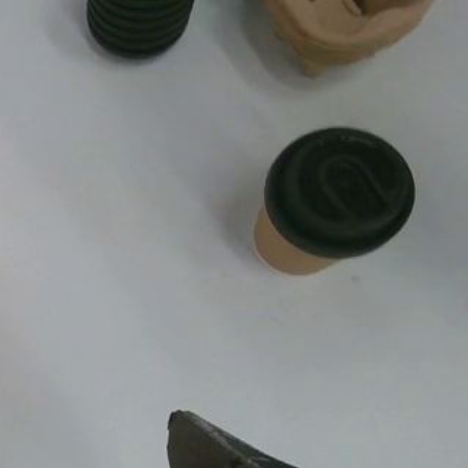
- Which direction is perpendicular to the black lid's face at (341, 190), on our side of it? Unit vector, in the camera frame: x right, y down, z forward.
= [0.20, -0.38, -0.90]
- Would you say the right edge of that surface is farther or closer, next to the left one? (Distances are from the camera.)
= Farther.
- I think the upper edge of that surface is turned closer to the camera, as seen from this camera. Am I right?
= No.
